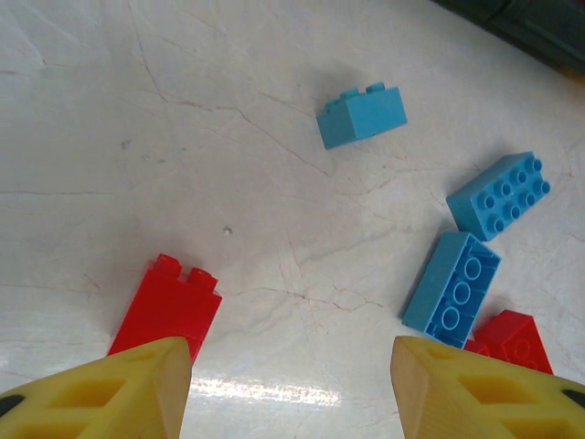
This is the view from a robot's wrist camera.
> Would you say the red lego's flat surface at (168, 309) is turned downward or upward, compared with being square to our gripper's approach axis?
up
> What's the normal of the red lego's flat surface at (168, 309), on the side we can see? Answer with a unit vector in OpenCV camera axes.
[0.38, -0.03, -0.92]
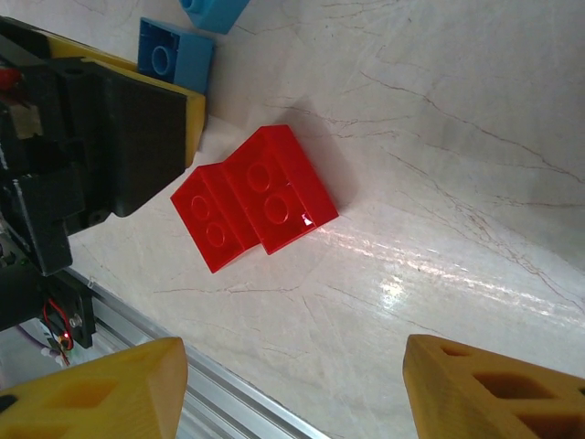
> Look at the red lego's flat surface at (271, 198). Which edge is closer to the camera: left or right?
right
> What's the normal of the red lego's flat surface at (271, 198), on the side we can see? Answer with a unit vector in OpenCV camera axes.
[-0.54, 0.24, -0.80]
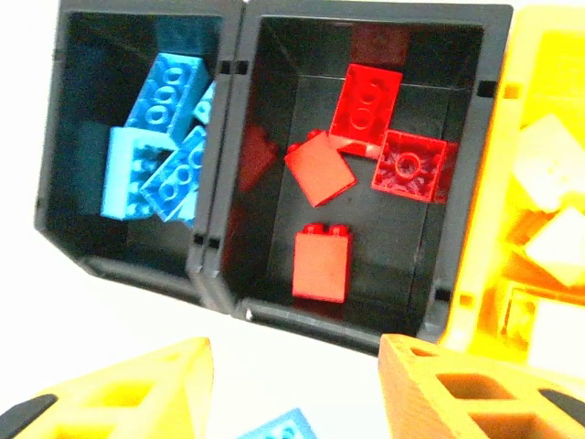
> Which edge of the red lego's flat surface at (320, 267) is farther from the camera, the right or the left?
left
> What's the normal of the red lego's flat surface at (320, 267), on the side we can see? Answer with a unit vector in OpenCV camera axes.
[-0.23, 0.02, -0.97]
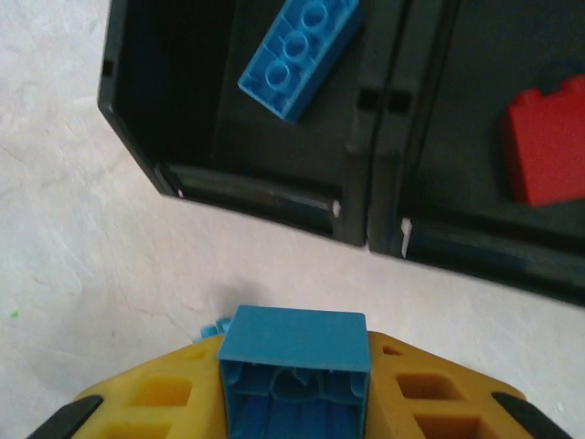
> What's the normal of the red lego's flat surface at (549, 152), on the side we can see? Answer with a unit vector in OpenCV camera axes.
[-0.38, 0.08, -0.92]
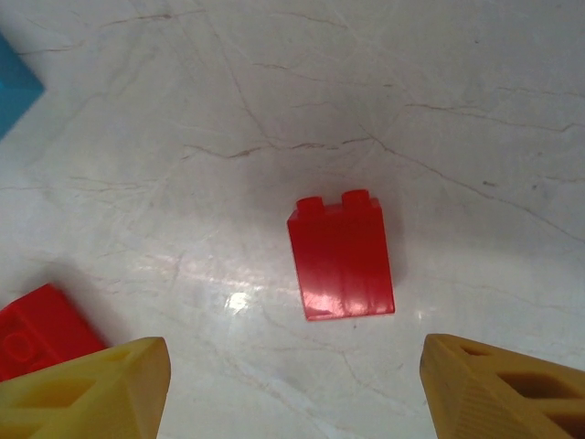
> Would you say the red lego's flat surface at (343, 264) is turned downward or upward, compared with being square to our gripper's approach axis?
up
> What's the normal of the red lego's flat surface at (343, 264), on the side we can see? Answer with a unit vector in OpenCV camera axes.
[-0.16, 0.25, -0.96]
